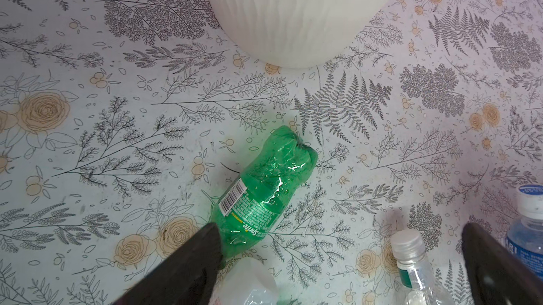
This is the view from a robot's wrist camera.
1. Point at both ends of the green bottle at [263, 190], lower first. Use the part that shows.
[216, 254] and [301, 138]
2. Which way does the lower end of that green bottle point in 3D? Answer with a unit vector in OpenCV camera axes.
[-0.61, 0.79, 0.09]
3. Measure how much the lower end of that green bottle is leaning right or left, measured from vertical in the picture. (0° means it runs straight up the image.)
36 deg left
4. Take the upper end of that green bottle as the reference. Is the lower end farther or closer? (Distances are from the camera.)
Farther
